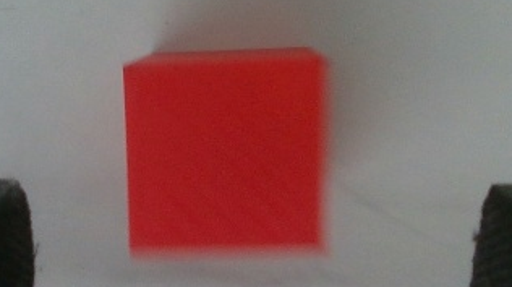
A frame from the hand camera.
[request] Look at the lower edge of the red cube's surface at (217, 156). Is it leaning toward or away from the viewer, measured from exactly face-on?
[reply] Away
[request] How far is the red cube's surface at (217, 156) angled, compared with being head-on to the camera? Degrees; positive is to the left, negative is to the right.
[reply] -1
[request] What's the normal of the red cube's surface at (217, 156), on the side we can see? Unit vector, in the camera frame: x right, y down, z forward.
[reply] x=0.06, y=0.20, z=-0.98
